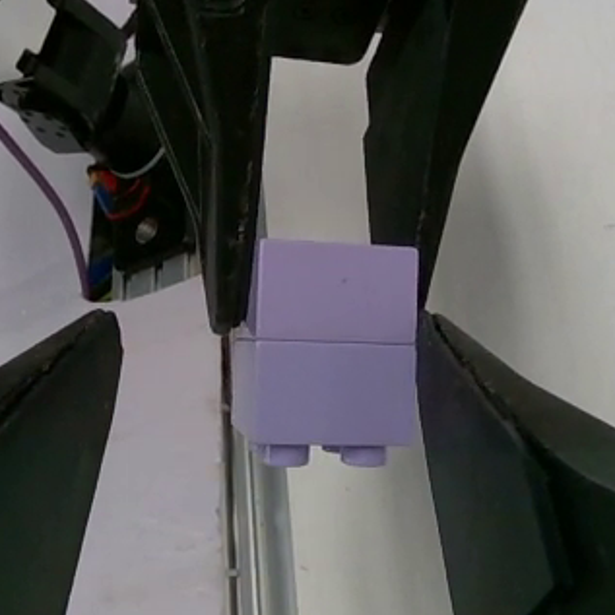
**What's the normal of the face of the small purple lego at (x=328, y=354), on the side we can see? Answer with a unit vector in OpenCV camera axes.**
(0.24, -0.02, -0.97)

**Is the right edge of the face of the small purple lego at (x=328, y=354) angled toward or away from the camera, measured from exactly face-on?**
away

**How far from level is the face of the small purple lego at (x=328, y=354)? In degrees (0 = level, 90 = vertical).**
49 deg

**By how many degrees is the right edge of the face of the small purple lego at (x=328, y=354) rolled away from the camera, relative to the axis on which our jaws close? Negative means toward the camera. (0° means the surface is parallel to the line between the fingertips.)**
13

